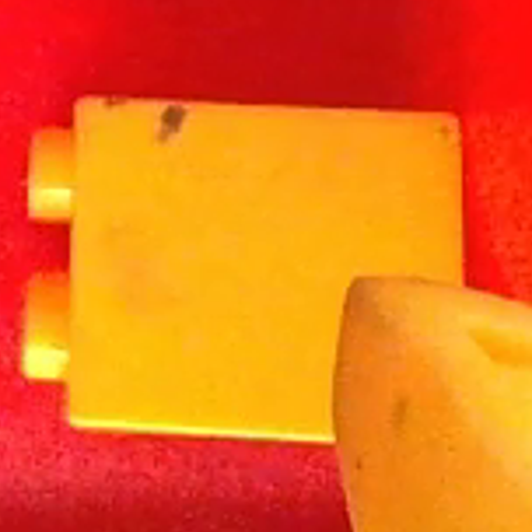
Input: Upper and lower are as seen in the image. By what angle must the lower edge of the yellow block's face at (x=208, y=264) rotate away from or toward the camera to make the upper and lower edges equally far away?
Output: Turn it 13° toward the camera
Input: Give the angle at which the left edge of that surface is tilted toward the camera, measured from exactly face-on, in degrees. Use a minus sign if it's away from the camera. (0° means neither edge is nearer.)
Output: 2
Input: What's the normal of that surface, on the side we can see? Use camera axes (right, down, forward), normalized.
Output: x=0.07, y=0.23, z=-0.97
